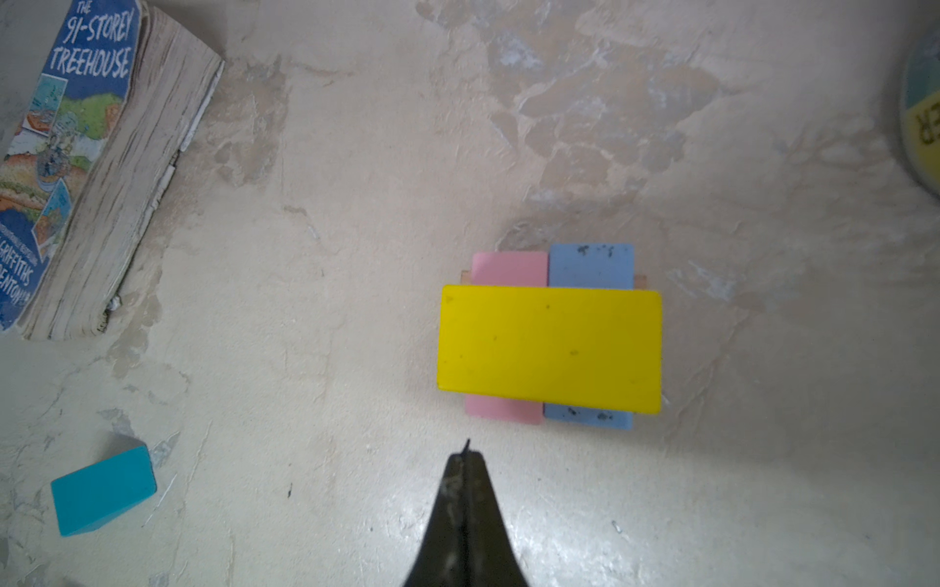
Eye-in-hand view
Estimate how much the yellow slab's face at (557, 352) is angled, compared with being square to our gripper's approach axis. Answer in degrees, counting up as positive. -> 33
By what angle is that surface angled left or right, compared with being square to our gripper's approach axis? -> 17 degrees left
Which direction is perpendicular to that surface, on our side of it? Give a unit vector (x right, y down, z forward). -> (-0.22, -0.09, -0.97)
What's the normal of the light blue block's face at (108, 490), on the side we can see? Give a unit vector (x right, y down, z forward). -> (0.46, -0.43, -0.78)
